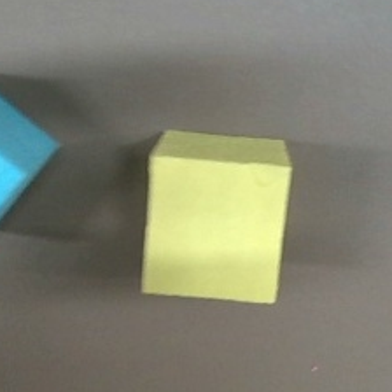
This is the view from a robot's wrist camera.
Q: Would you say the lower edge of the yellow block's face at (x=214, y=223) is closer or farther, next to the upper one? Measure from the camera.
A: farther
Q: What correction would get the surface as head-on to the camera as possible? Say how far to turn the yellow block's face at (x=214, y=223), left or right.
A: turn it 4° right
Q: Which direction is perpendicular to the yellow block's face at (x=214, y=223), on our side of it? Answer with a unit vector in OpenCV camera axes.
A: x=-0.09, y=0.26, z=-0.96
